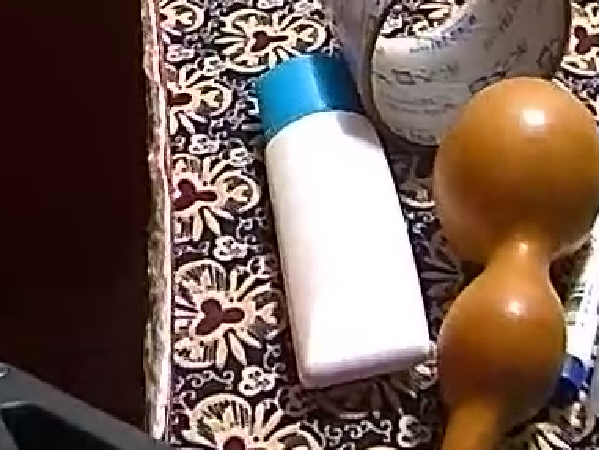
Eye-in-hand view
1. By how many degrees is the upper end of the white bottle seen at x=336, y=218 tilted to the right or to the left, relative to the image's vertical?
11° left.
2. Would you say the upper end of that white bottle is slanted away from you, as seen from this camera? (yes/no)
Yes.
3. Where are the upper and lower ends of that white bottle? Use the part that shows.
x=298, y=55 and x=363, y=383
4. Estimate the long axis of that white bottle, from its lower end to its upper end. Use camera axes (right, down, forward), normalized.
(-0.17, -0.76, 0.63)
